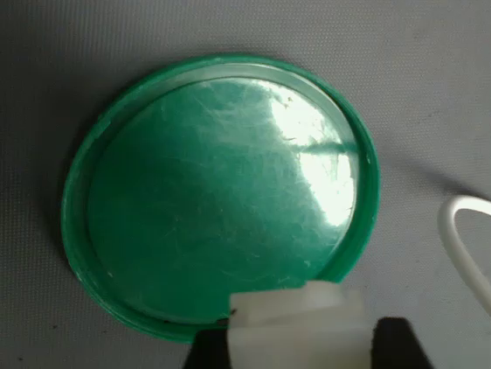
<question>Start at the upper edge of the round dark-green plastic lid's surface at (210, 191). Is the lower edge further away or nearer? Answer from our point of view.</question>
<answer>Further away</answer>
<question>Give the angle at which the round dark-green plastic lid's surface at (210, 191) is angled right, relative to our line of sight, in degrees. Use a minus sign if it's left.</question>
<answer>8</answer>
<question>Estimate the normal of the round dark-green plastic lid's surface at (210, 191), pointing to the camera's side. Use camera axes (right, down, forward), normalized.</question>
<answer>(0.18, 0.38, -0.90)</answer>
